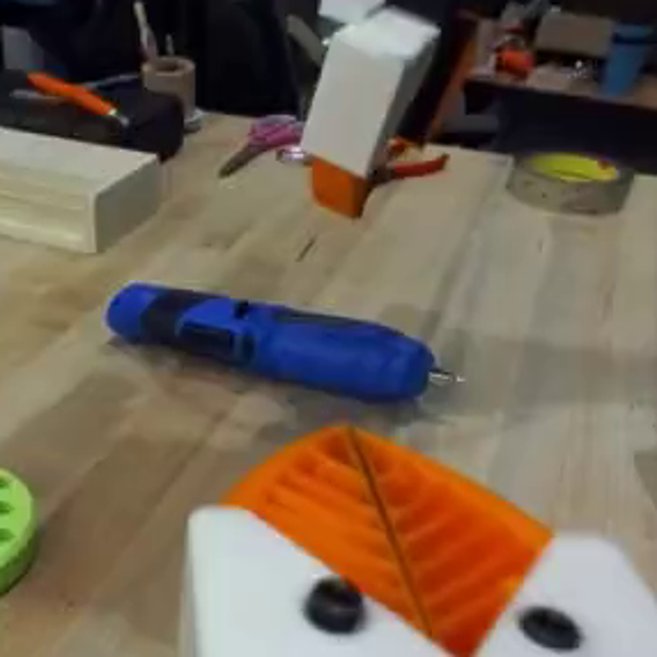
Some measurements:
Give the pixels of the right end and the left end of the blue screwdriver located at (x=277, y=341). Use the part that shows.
(x=458, y=381) and (x=108, y=304)

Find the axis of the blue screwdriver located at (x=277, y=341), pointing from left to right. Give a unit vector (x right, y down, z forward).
x=0.95, y=0.21, z=-0.23

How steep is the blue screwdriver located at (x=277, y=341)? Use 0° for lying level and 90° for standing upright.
2 degrees

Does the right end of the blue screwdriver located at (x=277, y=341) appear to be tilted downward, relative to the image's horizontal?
yep

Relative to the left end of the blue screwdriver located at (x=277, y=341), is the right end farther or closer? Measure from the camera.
closer

